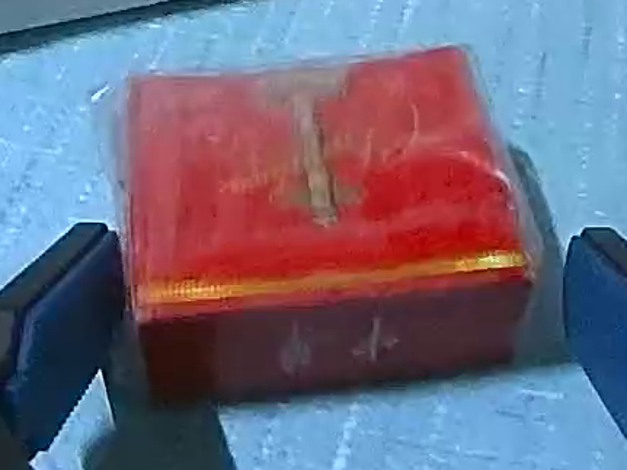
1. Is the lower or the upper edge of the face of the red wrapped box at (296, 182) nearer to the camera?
The lower edge
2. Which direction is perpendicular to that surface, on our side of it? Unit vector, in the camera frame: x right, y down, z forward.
(-0.01, -0.62, -0.78)
